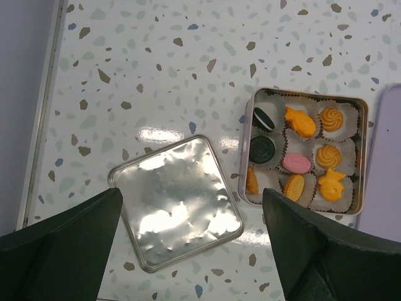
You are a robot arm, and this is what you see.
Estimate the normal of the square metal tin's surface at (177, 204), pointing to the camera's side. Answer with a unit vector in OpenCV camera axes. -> [-0.01, -0.09, -1.00]
